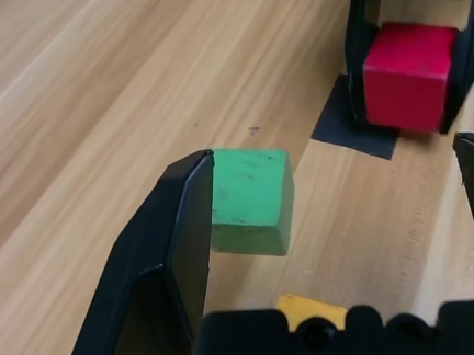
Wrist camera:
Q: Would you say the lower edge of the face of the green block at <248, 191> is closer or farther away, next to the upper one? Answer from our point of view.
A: closer
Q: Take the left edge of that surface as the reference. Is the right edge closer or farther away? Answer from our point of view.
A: closer
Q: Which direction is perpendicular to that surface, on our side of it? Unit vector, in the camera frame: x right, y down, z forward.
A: [-0.19, -0.45, -0.87]
